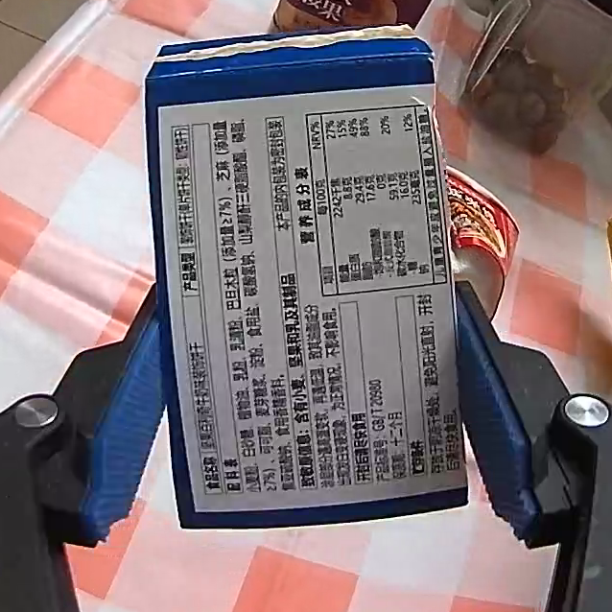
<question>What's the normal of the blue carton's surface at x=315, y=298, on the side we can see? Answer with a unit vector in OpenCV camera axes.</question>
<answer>x=0.00, y=0.13, z=-0.99</answer>
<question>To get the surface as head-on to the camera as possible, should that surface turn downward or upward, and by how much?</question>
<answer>turn it 7° upward</answer>
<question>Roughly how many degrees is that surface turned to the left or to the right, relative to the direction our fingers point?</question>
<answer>0°</answer>
